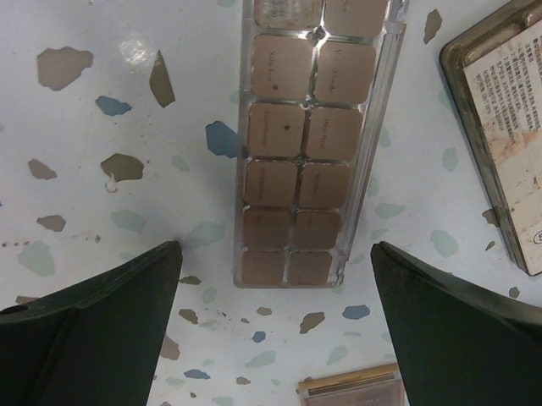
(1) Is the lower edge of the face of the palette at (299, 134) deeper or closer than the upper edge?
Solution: deeper
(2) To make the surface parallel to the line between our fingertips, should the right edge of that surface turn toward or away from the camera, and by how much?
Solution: turn it 5° toward the camera
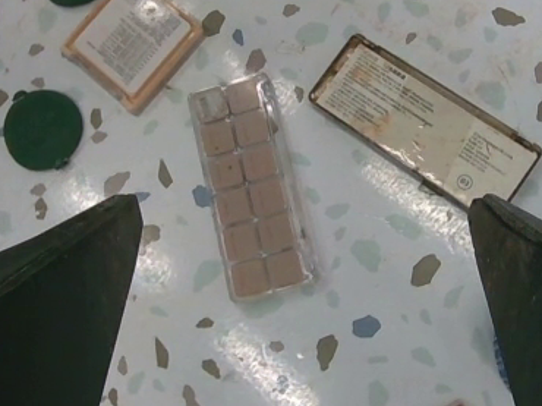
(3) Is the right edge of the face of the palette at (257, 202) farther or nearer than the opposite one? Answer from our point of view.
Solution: nearer
